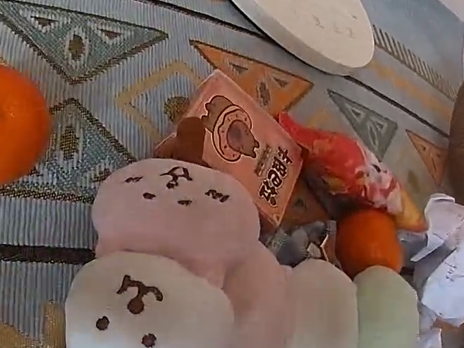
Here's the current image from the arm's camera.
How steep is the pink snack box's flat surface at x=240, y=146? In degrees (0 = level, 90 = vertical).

0°

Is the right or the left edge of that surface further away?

Right

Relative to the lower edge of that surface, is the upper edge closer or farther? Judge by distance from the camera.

Farther

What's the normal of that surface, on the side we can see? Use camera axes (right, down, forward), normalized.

(0.60, -0.35, -0.72)

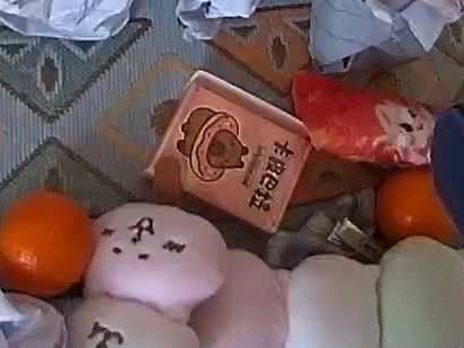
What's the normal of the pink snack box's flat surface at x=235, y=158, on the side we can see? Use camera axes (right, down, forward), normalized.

(0.30, -0.15, -0.94)

